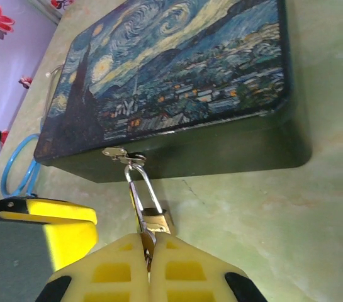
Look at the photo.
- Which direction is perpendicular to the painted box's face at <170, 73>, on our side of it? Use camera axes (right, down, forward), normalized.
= [-0.55, -0.37, -0.75]
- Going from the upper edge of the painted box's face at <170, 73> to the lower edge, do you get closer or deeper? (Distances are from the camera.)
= closer
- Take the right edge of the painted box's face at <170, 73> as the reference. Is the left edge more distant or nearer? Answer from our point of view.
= more distant
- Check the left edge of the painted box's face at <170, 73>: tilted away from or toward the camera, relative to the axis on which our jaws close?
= away from the camera
